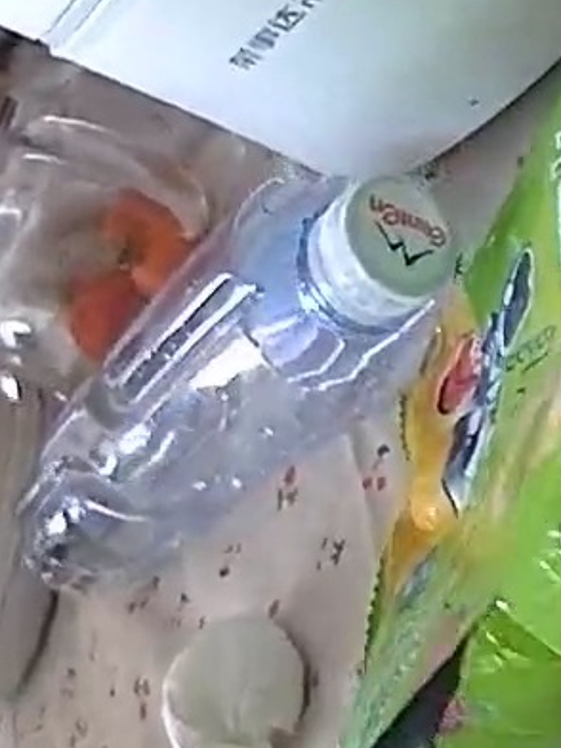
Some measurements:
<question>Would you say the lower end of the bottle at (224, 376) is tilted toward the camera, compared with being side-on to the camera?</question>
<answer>no</answer>
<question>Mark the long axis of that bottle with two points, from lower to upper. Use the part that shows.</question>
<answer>(40, 584) and (426, 183)</answer>
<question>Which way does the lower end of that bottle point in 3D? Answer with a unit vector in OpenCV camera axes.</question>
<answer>x=-0.51, y=0.46, z=0.73</answer>
